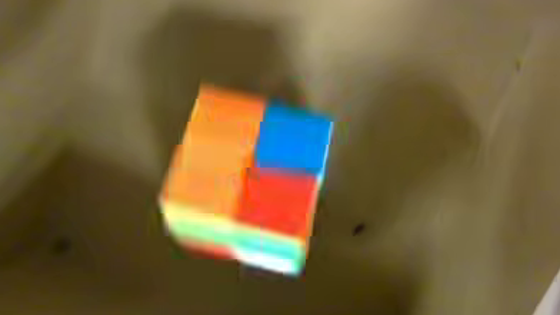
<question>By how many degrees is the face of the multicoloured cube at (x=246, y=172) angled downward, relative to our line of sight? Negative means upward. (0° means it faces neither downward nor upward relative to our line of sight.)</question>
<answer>-17</answer>
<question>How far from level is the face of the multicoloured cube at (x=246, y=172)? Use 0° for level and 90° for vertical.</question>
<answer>27 degrees.</answer>
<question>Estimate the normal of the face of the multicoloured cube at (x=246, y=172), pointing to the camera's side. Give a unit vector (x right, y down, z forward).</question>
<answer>(0.03, -0.32, -0.95)</answer>
